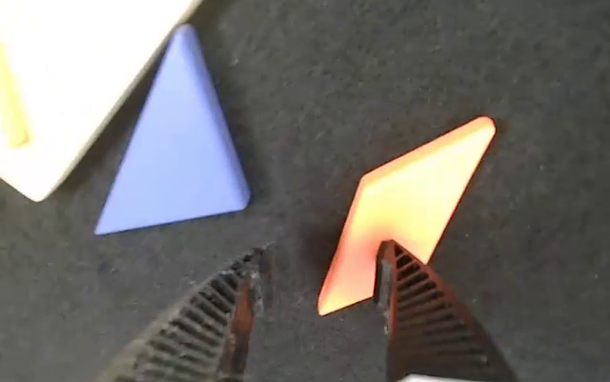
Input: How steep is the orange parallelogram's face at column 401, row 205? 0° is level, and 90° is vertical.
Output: 4°
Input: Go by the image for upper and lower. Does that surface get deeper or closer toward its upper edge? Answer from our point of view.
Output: closer
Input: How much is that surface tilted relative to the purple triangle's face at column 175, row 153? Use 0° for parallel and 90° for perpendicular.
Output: 6°
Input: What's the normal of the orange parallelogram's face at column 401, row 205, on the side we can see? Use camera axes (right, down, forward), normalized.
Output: (-0.01, 0.49, -0.87)
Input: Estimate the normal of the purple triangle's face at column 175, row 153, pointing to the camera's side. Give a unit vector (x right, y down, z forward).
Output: (-0.10, 0.43, -0.90)
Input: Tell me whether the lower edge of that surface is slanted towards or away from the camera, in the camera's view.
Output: away
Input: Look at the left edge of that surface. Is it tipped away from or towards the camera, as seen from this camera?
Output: away
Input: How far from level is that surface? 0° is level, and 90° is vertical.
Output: 2°
